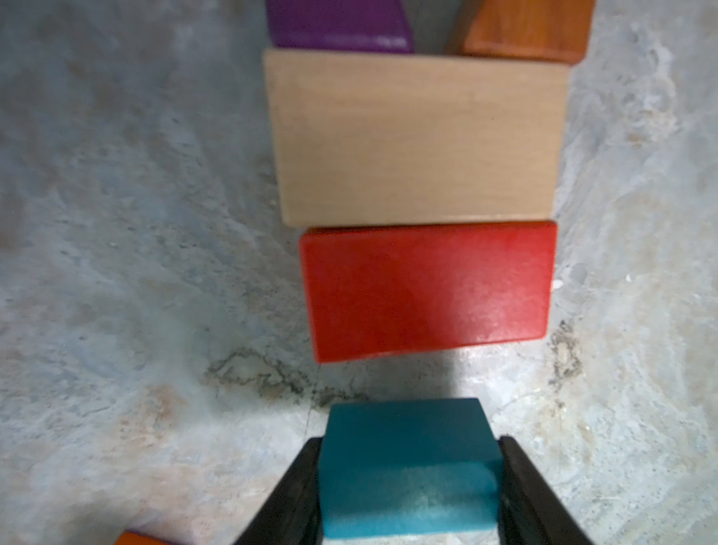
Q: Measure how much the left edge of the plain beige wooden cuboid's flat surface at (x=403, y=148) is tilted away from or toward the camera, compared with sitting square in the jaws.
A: toward the camera by 7°
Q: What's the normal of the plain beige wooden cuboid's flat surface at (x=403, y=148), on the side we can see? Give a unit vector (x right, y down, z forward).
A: (-0.03, 0.31, -0.95)
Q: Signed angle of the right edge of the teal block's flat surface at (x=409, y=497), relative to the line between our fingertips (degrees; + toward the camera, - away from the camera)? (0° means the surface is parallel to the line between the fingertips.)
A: -5
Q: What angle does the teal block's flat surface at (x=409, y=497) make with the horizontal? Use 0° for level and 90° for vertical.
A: 13°
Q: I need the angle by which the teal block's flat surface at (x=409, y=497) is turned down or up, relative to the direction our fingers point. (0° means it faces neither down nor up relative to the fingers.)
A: up by 21°
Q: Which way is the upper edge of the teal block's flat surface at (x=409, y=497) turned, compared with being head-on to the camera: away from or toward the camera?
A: toward the camera
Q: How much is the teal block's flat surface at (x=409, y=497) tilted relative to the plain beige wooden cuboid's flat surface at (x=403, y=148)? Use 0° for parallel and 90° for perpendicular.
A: 13°
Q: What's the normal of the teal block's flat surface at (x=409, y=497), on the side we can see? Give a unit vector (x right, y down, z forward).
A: (-0.07, 0.09, -0.99)
